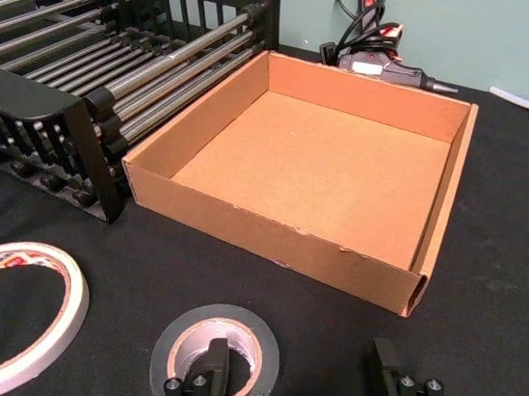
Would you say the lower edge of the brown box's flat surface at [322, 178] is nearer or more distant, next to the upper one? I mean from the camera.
Nearer
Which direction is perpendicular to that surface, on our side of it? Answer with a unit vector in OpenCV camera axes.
x=0.00, y=-0.74, z=-0.68
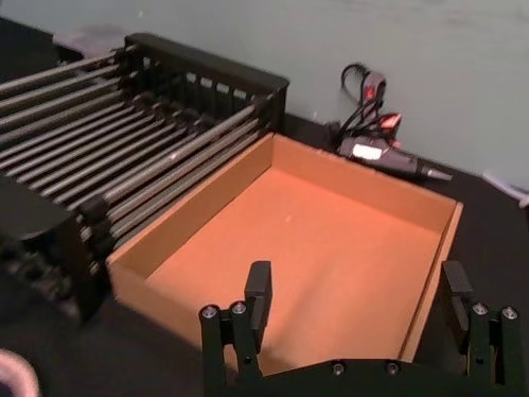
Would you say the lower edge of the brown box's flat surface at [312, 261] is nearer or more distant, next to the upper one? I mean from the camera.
Nearer
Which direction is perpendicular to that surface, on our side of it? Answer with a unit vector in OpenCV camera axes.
x=0.02, y=-0.77, z=-0.64
